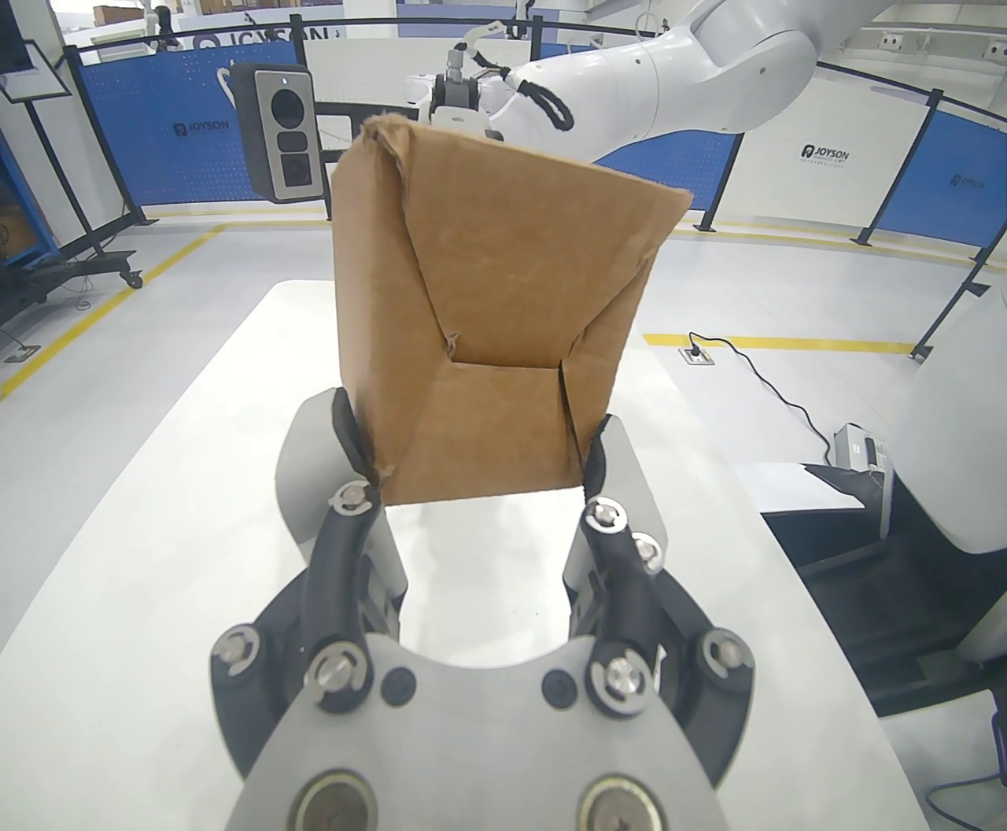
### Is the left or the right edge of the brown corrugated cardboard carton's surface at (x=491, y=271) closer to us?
the left edge

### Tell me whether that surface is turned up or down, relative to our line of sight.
down

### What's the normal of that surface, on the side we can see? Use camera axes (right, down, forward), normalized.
x=0.27, y=0.54, z=-0.79

